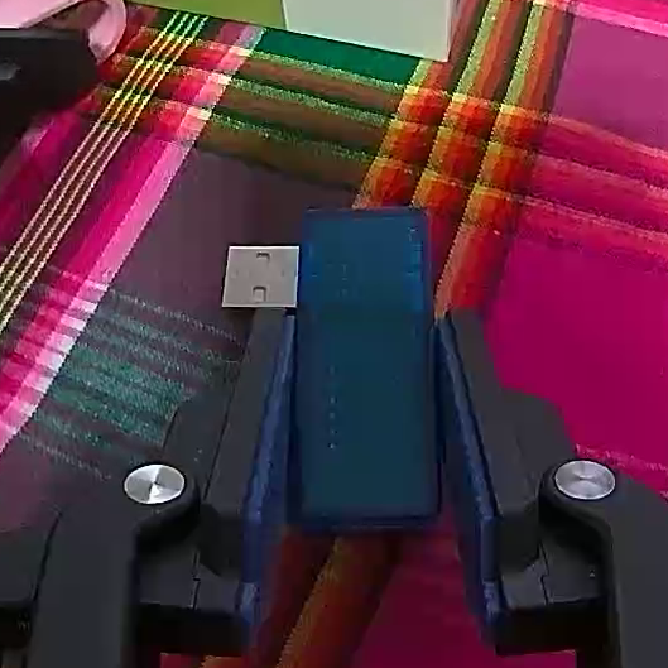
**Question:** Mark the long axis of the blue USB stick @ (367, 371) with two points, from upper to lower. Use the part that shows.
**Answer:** (371, 209) and (363, 532)

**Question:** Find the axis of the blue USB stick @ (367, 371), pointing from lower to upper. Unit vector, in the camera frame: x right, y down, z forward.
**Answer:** [0.04, -0.93, 0.37]

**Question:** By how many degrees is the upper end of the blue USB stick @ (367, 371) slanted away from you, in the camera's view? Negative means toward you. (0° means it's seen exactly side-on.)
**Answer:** 20

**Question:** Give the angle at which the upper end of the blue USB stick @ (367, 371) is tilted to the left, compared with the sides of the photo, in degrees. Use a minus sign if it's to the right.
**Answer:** -1

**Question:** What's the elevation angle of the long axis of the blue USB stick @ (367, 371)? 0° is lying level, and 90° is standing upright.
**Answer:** 2°

